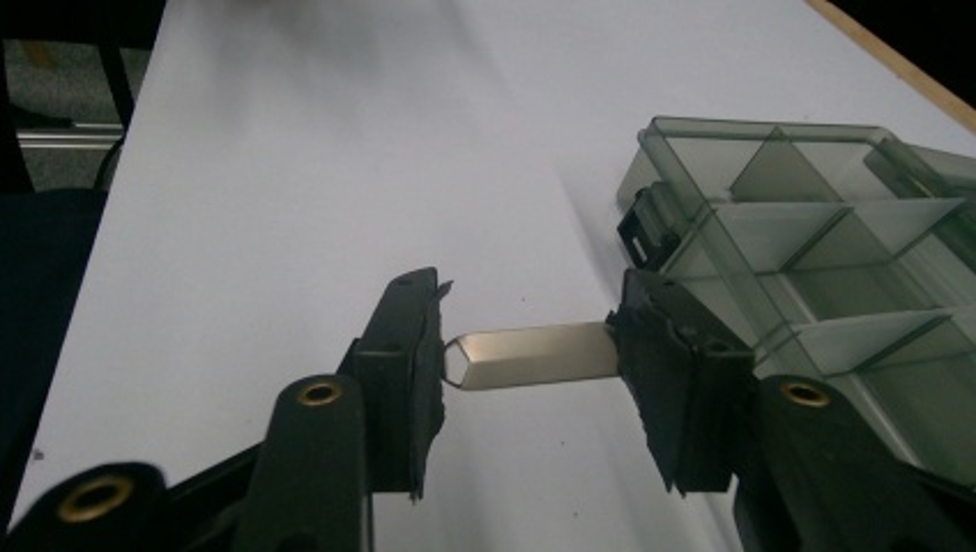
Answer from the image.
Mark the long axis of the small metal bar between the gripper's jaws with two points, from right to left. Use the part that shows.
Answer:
(615, 349) and (444, 364)
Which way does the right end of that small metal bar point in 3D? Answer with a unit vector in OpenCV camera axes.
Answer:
x=0.98, y=-0.05, z=0.19
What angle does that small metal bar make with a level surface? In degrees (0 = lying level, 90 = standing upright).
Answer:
4 deg
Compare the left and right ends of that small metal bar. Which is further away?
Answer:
right
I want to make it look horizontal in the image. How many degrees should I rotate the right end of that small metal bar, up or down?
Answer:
turn it 5 deg down
